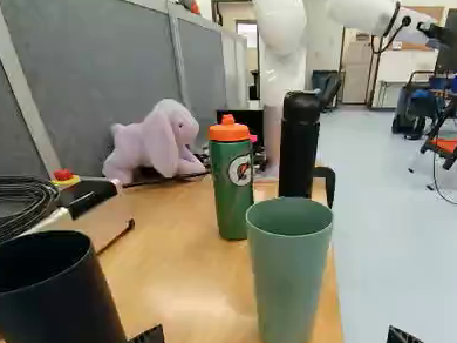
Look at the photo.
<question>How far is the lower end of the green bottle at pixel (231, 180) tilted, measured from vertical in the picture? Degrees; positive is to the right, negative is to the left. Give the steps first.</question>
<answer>Ends: lower (234, 239); upper (228, 114)
Result: 3</answer>
